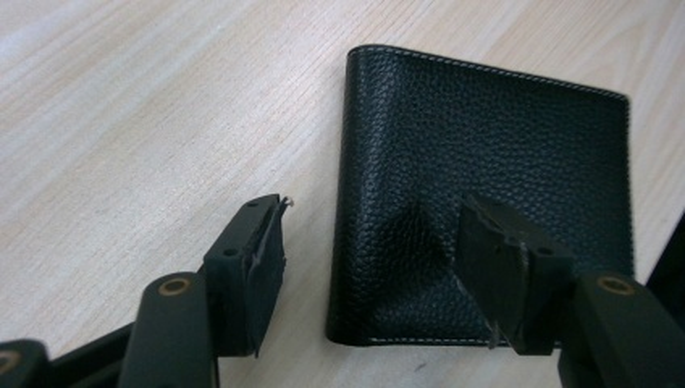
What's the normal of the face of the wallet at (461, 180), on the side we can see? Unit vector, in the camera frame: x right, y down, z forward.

x=0.19, y=-0.13, z=-0.97

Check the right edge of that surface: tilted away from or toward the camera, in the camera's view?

away

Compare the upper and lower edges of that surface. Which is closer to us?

lower

